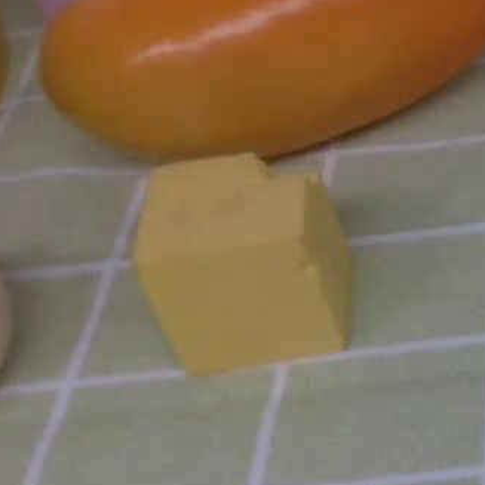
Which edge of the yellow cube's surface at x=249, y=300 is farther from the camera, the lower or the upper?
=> The lower edge.
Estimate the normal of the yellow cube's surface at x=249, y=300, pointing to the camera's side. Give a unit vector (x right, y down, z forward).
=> x=-0.09, y=0.63, z=-0.77
